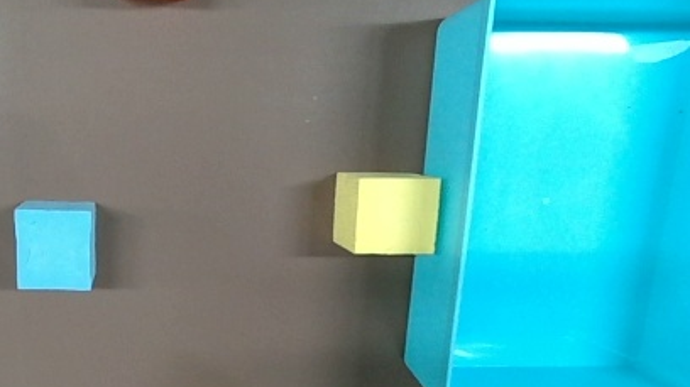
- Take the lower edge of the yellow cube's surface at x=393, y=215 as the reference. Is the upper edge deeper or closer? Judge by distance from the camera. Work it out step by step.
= Normal (right, down, forward): (0.29, 0.10, -0.95)
Result: Closer.
